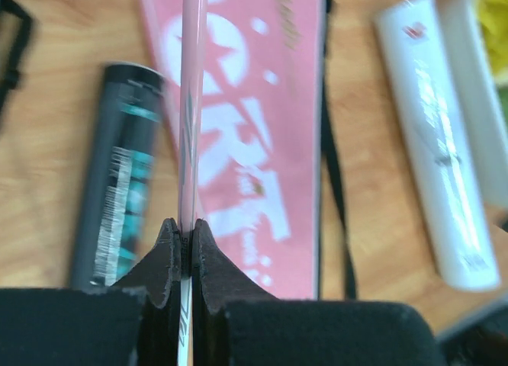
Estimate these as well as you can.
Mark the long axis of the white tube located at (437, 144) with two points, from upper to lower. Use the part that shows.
(402, 2) and (472, 290)
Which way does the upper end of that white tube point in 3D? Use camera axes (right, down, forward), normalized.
x=-0.29, y=-0.94, z=-0.15
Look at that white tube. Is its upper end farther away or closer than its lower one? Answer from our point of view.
closer
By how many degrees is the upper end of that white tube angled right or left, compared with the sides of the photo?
left by 14 degrees
